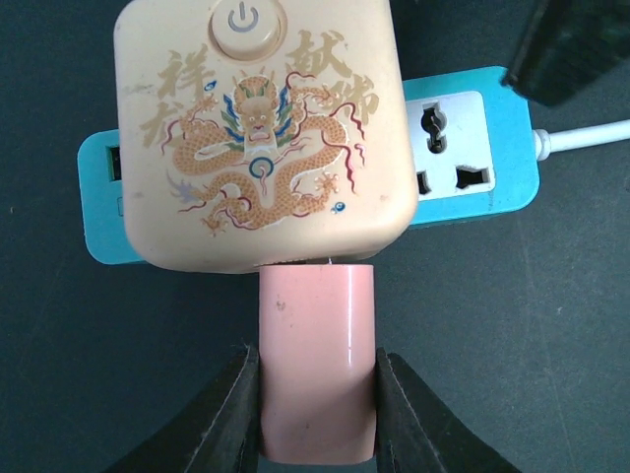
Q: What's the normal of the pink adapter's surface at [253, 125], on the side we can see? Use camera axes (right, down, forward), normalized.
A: x=-0.06, y=-0.09, z=-0.99
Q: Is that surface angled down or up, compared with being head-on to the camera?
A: Up.
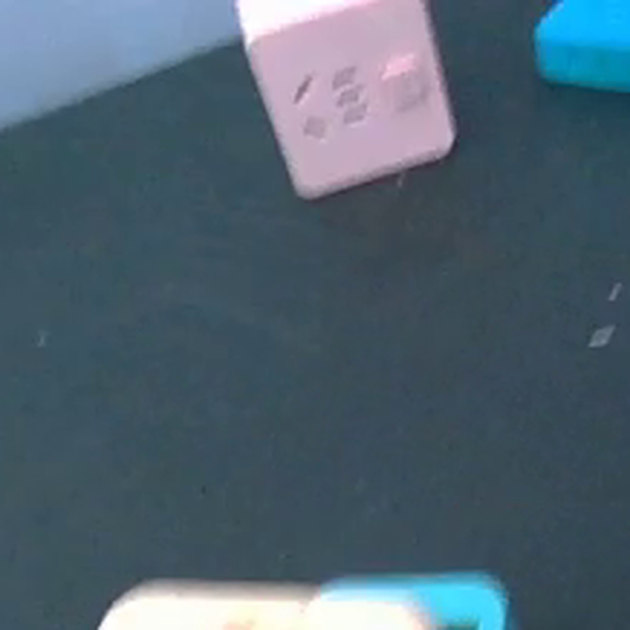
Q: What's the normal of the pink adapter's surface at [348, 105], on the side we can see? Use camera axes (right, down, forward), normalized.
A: x=0.11, y=0.54, z=-0.83
